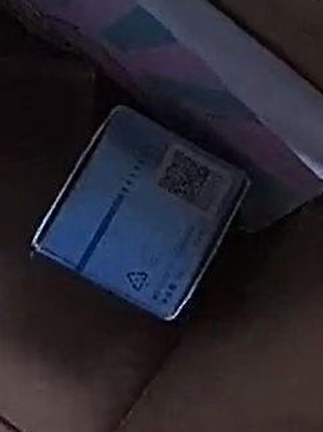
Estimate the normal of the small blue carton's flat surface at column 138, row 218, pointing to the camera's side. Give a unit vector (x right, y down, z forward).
x=0.22, y=-0.15, z=-0.97

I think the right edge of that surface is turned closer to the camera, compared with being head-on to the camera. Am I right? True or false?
false

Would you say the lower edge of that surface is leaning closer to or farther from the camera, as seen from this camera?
closer to the camera

